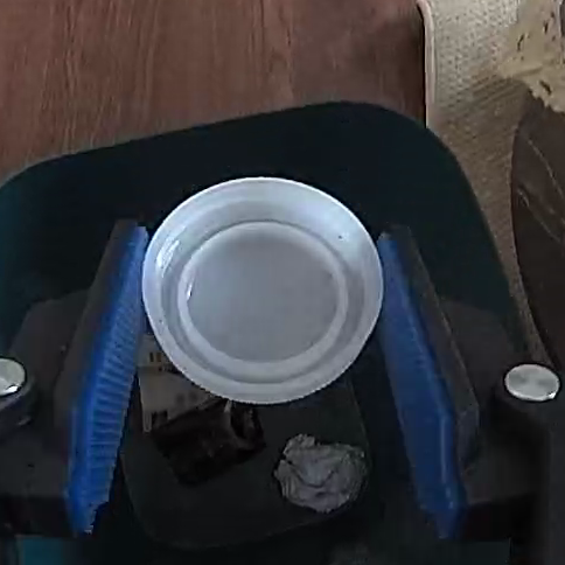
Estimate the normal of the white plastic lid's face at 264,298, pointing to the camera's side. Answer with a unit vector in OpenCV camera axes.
x=0.01, y=-0.25, z=-0.97
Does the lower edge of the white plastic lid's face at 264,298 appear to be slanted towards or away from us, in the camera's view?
Towards
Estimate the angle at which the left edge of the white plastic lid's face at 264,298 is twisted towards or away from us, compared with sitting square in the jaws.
2 deg away
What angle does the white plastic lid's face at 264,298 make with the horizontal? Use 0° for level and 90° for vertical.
4 deg
